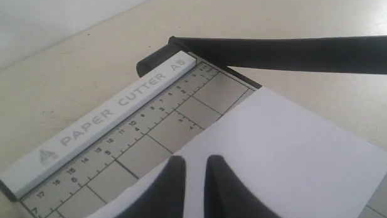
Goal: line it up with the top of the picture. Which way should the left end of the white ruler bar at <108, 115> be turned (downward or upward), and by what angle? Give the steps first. Ends: left <7, 188>; right <192, 54>
Result: turn it 36° up
